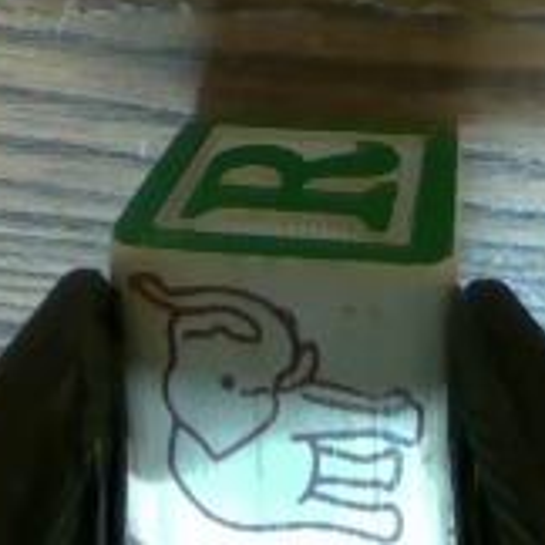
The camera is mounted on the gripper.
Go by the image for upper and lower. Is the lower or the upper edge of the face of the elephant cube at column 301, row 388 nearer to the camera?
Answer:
the upper edge
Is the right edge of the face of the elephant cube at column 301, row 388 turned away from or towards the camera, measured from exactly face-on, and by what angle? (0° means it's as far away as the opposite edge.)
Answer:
5° towards the camera
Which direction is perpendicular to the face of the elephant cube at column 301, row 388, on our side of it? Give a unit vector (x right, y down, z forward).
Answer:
x=-0.10, y=0.40, z=-0.91
